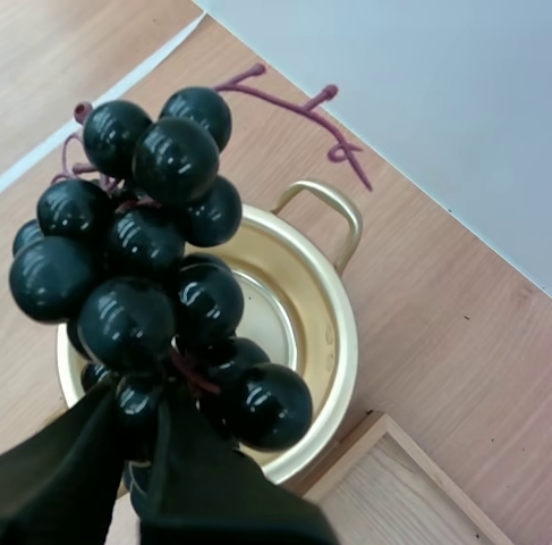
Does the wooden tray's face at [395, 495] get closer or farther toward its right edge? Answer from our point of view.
farther
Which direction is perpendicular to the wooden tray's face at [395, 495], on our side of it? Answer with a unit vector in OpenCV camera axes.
(0.10, -0.27, -0.96)
